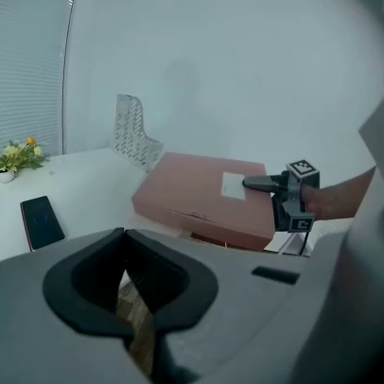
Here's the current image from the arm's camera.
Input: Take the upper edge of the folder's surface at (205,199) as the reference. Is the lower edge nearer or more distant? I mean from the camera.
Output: Nearer.
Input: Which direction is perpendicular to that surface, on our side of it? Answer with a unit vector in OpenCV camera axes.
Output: x=0.11, y=-0.66, z=-0.75
